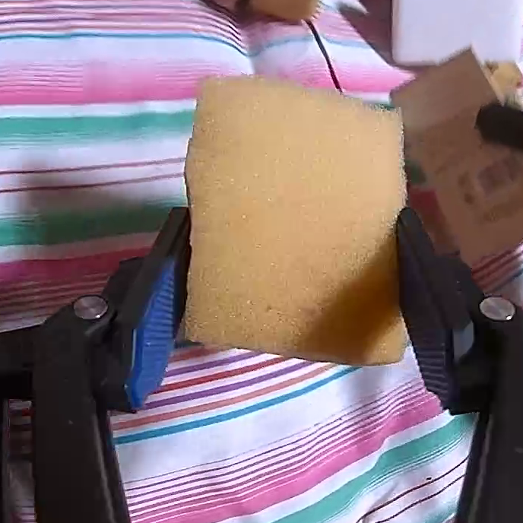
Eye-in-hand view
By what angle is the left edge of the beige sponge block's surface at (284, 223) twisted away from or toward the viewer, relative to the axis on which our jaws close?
Toward by 6°

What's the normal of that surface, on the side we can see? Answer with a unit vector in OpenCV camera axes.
x=0.06, y=0.02, z=-1.00

